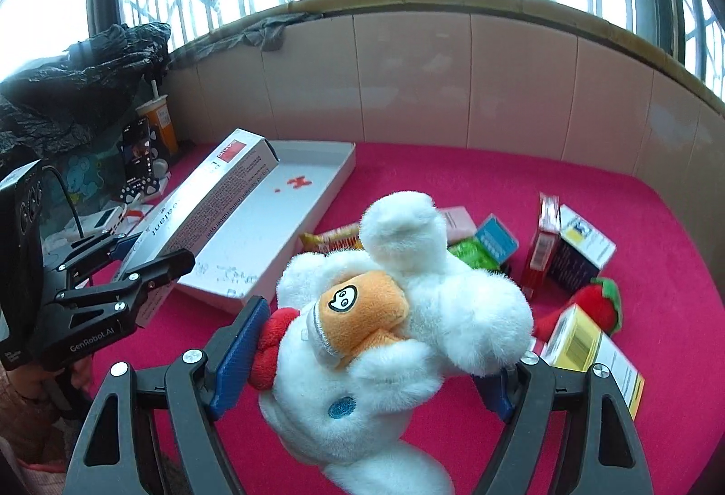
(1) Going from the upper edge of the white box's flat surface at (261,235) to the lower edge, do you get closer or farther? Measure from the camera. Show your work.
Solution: Normal (right, down, forward): x=-0.08, y=-0.72, z=-0.69
Result: Closer
